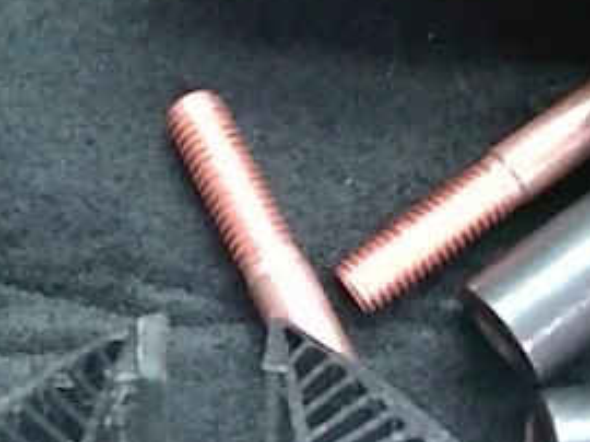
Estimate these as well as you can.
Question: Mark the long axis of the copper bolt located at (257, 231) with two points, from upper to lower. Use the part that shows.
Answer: (180, 98) and (334, 365)

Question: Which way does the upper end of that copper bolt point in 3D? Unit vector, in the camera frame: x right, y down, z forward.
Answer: x=-0.50, y=-0.84, z=0.21

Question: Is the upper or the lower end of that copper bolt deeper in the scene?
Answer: upper

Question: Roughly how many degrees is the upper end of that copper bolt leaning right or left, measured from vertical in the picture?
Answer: left by 30°

